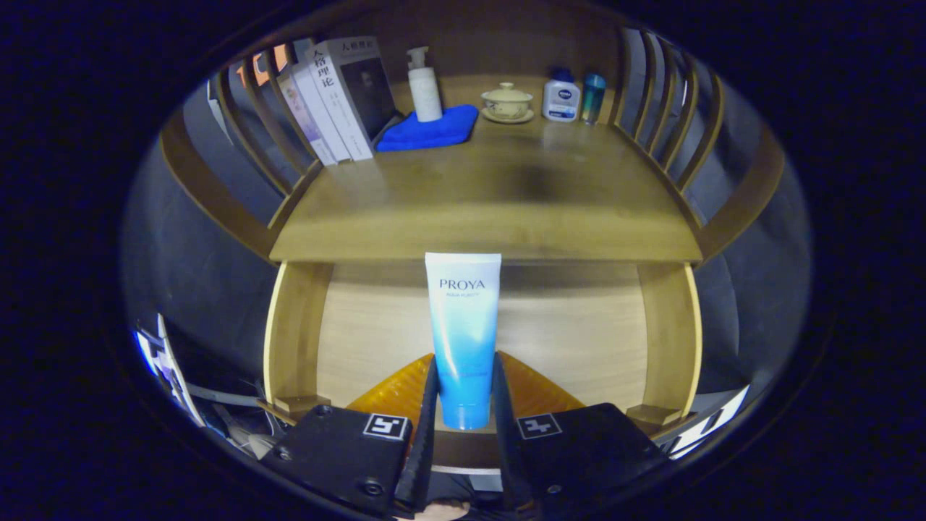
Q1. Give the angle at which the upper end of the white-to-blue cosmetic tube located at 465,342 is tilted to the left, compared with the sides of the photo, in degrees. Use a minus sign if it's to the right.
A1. 0

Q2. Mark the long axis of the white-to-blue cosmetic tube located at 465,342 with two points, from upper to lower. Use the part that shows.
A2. 466,252 and 465,430

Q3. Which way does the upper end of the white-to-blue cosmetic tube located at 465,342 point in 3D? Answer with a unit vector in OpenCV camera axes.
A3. (0.01, -1.00, -0.01)

